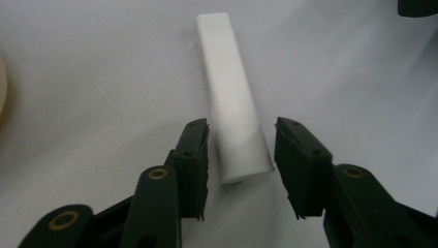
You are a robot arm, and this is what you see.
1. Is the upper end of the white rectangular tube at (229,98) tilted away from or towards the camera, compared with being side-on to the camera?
Away
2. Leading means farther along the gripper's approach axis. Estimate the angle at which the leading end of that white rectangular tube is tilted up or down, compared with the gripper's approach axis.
Up by 54°
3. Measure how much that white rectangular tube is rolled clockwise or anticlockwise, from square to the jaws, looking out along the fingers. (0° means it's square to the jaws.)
Anticlockwise by 12°
